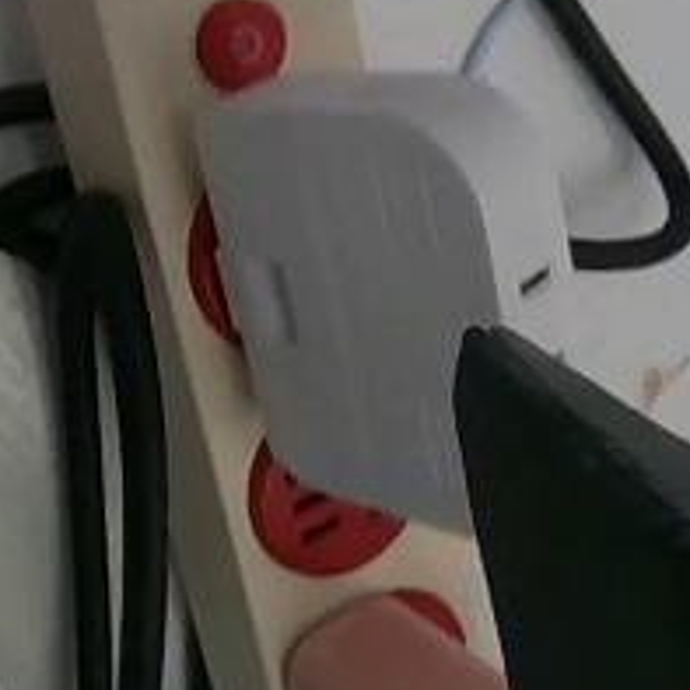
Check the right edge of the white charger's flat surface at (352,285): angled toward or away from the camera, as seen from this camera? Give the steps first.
Normal (right, down, forward): [-0.63, 0.44, -0.64]
Result: toward
